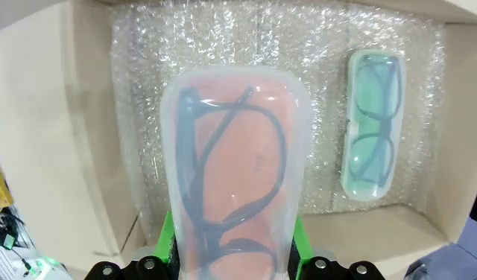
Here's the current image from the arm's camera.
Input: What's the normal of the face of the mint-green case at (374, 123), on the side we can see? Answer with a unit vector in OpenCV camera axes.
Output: [-0.23, 0.28, -0.93]
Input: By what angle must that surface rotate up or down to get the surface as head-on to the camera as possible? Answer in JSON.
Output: {"turn": "up", "degrees": 13}
